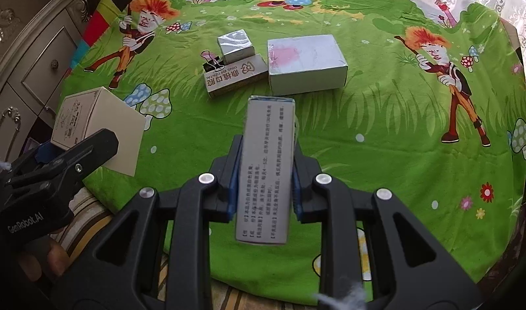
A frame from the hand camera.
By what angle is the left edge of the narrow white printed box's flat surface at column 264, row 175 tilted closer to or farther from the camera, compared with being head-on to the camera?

0°

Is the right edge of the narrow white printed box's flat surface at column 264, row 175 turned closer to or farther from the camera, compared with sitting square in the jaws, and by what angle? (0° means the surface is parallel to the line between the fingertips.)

0°

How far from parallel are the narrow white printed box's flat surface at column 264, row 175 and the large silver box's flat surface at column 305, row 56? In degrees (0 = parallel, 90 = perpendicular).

11°

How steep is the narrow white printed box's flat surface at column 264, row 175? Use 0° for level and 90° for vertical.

9°

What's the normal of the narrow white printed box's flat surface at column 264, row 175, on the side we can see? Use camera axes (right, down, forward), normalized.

[-0.01, -0.24, -0.97]

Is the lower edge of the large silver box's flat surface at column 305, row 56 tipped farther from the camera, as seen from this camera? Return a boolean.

false

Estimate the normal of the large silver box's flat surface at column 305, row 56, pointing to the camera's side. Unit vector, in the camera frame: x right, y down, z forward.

[-0.15, -0.37, -0.92]

